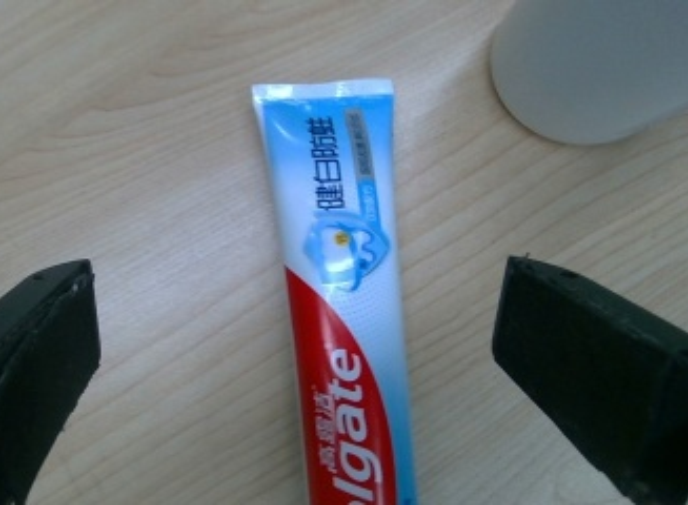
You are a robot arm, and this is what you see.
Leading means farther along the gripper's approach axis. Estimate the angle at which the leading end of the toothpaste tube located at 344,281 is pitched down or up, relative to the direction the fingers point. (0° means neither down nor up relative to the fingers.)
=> Up by 57°.
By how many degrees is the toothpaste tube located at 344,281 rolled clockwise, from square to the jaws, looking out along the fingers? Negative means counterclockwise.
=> -3
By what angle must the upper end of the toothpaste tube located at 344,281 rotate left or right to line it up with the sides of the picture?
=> Turn it right by 5°.
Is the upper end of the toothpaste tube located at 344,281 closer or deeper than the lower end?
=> Deeper.
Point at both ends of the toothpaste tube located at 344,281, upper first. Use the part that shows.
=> 325,74 and 364,504
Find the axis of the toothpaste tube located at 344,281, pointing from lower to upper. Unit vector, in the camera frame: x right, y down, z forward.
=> x=-0.09, y=-0.96, z=0.25
